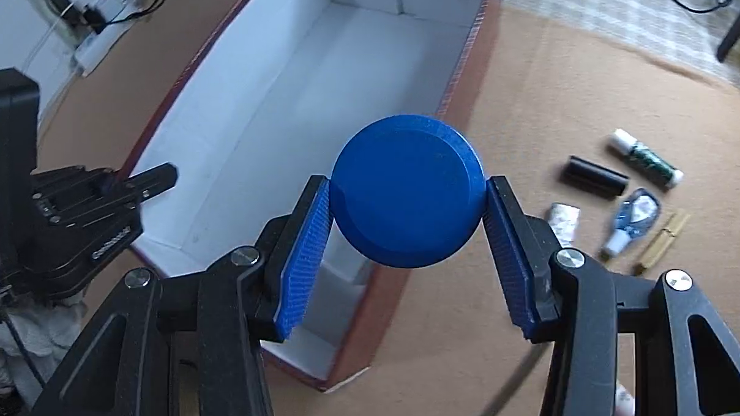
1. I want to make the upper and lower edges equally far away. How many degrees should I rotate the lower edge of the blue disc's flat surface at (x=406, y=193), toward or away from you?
Turn it 6° toward me.
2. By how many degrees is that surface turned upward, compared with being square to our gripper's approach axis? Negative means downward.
25
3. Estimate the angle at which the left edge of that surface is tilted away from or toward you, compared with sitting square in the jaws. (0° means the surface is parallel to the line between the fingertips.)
5° away.
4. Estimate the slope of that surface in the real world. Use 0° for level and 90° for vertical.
24°.
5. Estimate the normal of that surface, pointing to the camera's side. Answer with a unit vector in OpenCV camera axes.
[-0.18, 0.13, -0.97]
